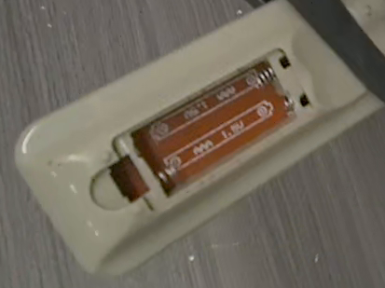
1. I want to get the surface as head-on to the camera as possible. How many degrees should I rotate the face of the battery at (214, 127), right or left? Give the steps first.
Normal (right, down, forward): [0.06, -0.09, -0.99]
Result: turn it 5° left
